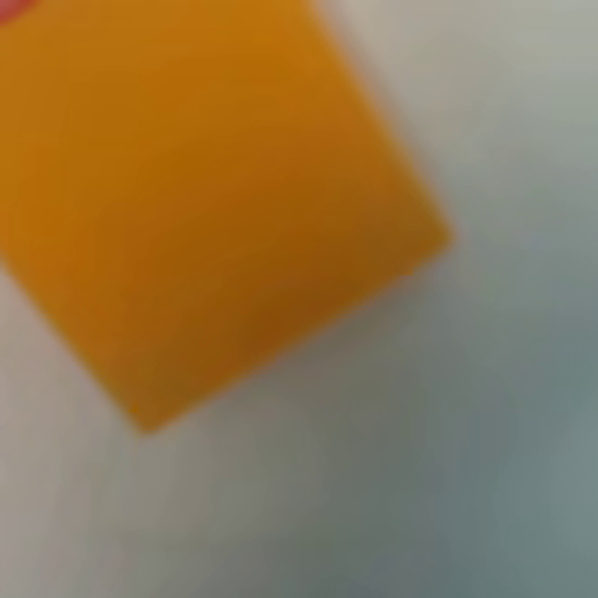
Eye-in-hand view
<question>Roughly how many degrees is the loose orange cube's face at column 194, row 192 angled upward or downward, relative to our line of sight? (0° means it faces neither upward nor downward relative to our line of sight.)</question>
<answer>downward by 6 deg</answer>
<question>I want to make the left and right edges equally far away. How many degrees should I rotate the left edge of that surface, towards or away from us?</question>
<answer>turn it away from us by 6 deg</answer>
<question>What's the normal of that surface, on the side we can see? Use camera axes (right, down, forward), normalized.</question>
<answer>x=0.17, y=0.17, z=-0.97</answer>
